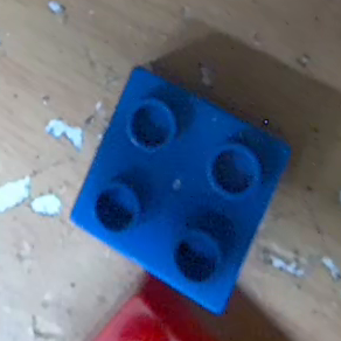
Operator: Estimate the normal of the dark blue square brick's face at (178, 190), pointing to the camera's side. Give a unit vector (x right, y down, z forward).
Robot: [-0.06, 0.09, -0.99]
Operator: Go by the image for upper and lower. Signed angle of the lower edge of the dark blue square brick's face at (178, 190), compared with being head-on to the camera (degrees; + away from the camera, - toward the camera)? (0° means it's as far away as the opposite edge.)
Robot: 6
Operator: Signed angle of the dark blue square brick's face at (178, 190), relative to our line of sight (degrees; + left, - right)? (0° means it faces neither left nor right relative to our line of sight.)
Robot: 3
